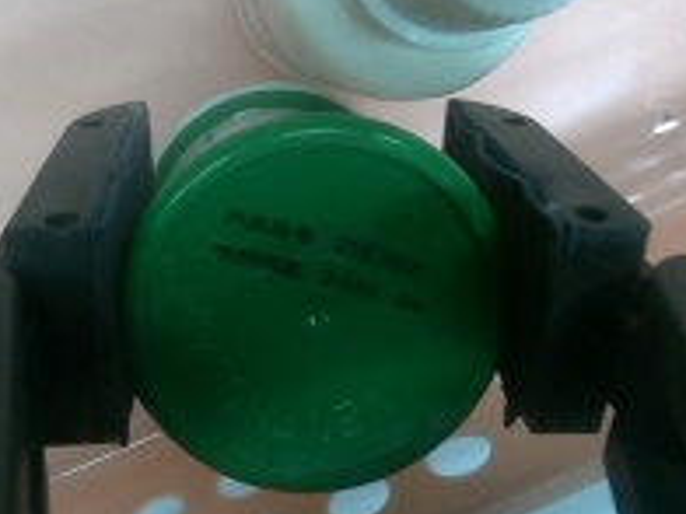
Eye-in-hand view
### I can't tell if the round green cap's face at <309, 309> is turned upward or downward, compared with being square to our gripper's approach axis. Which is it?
Up.

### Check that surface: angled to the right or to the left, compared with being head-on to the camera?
Right.

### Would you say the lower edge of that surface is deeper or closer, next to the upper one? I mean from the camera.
Deeper.

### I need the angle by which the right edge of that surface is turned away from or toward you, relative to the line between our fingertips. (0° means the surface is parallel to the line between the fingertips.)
7° away.

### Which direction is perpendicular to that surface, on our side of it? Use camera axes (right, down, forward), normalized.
(0.23, 0.20, -0.95)

